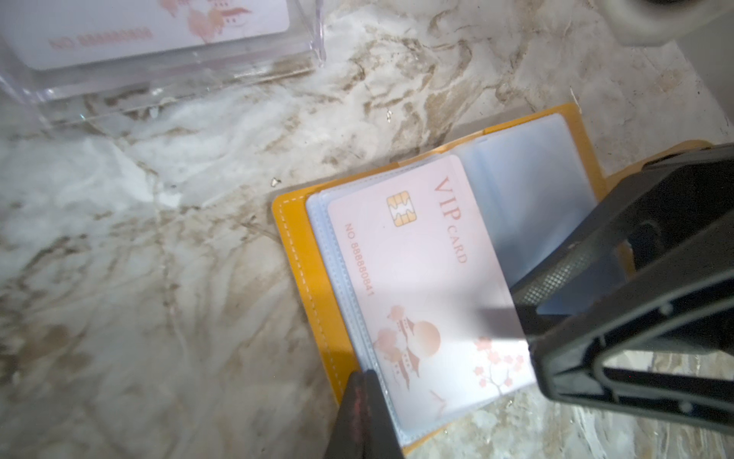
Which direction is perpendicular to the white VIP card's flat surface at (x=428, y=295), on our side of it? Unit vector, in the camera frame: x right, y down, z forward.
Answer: (0.04, -0.10, -0.99)
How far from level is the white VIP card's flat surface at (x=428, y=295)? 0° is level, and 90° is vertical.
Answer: 18 degrees.
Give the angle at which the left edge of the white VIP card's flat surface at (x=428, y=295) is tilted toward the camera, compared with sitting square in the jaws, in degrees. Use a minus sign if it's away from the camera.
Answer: 0
